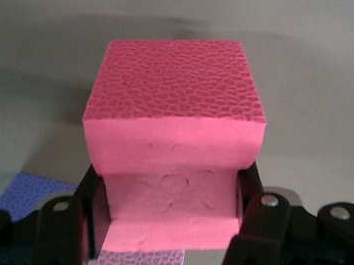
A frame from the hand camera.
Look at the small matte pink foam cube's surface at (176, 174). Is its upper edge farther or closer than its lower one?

Closer.

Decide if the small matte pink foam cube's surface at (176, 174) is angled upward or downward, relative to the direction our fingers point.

Downward.

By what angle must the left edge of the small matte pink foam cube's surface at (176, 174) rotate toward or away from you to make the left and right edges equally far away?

0 degrees.

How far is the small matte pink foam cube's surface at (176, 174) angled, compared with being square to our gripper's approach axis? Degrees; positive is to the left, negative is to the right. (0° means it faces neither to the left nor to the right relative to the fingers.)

-2

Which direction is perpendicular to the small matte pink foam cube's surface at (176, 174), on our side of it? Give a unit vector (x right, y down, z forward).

[-0.01, 0.59, -0.80]

